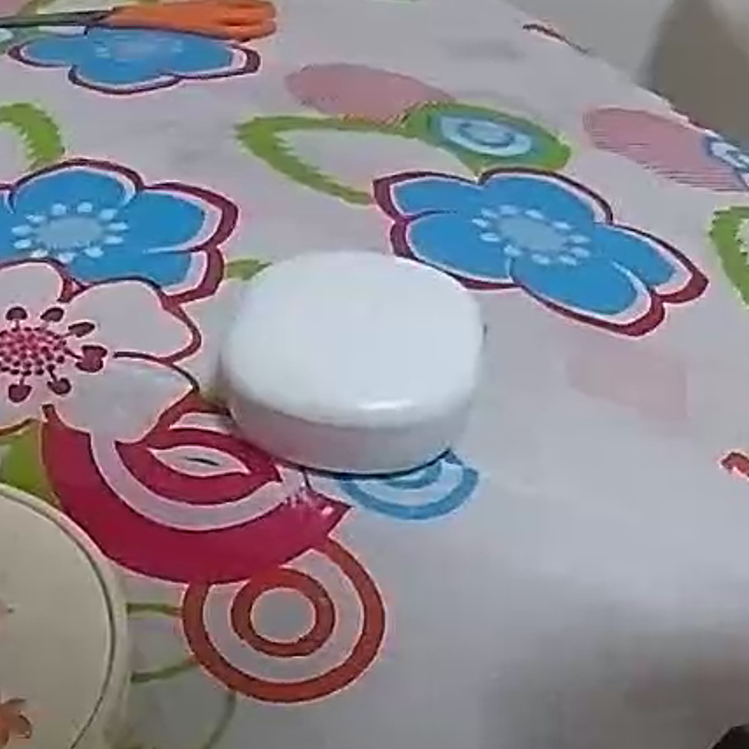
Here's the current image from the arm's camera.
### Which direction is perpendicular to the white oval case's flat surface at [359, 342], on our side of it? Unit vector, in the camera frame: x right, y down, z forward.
x=0.10, y=-0.76, z=-0.65

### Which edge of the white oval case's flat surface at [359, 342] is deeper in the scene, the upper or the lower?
the upper edge

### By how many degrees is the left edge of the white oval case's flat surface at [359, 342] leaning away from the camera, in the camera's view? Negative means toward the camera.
-8

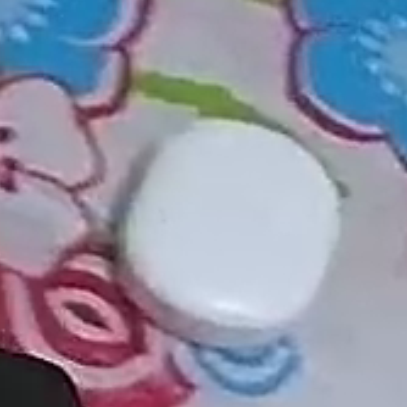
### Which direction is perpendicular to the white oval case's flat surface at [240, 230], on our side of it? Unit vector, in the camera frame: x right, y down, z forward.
x=0.25, y=-0.53, z=-0.81

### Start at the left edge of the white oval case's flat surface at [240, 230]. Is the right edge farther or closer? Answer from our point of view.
farther

